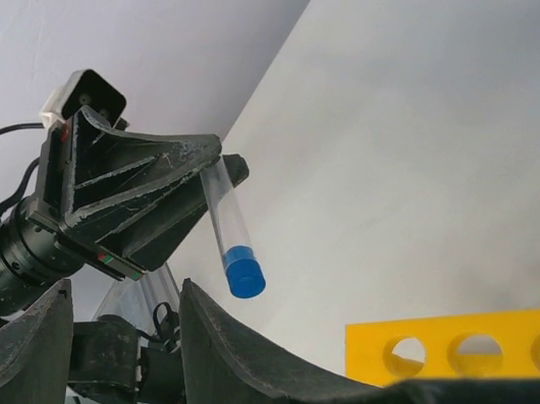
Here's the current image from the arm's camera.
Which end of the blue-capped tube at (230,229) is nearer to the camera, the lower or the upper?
lower
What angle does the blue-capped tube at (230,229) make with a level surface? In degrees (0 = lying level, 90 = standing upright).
1 degree
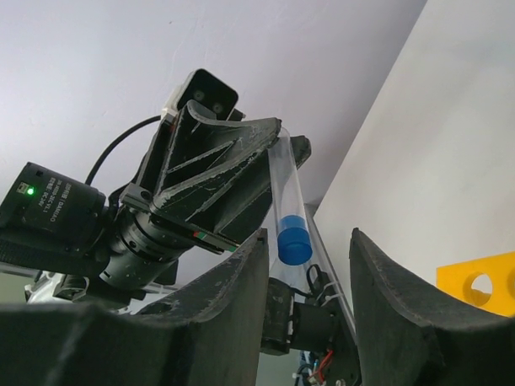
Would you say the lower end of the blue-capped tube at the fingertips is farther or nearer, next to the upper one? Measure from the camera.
nearer
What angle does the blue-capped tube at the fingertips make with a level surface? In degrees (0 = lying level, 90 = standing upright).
3 degrees
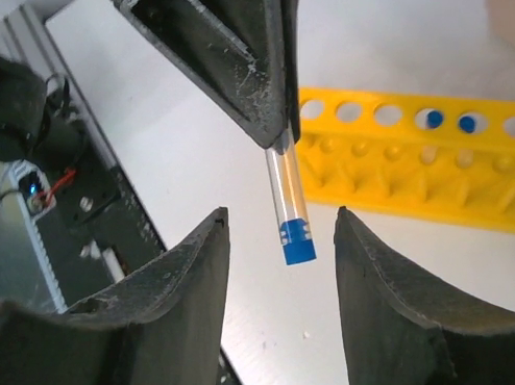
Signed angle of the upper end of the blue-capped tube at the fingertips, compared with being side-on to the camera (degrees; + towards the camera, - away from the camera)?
-6
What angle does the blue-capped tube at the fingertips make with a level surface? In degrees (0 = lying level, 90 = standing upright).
15 degrees
